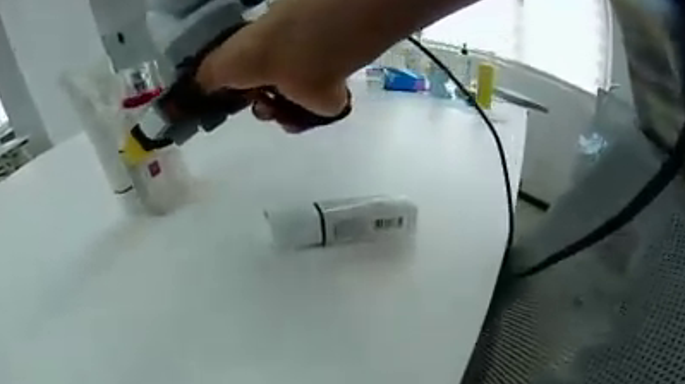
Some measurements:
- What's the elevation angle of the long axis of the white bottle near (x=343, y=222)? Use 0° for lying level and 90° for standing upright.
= 1°
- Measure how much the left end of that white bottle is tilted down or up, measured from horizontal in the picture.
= Down by 7°
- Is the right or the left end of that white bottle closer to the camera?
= Left
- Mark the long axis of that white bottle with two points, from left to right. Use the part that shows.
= (x=269, y=234) and (x=417, y=215)
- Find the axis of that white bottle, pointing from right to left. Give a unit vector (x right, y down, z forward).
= [-0.95, 0.14, -0.26]
